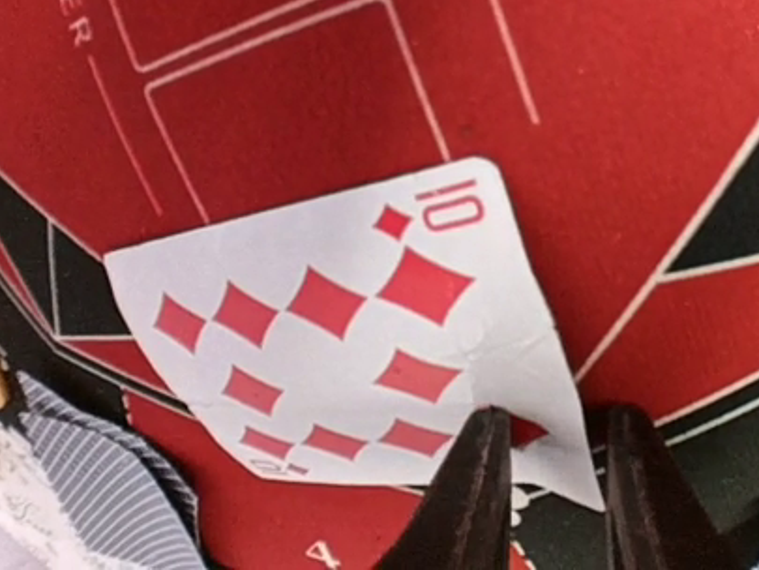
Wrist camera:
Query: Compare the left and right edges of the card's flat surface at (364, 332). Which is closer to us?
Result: The right edge
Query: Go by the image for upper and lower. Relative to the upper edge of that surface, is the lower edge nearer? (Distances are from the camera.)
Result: Nope
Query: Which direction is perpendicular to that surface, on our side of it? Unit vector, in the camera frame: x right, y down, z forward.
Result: (-0.37, 0.55, -0.75)
